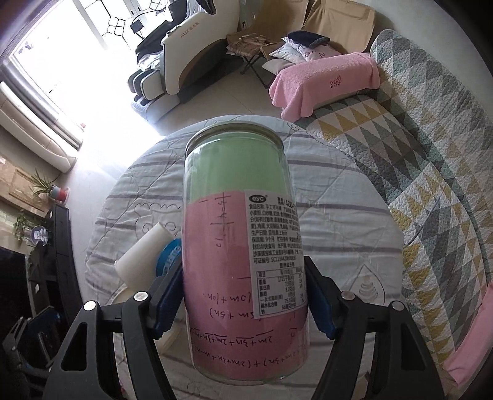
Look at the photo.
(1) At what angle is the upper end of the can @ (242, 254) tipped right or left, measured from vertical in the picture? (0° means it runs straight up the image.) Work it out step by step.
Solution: Ends: upper (236, 121); lower (249, 384)
Result: 3 degrees left
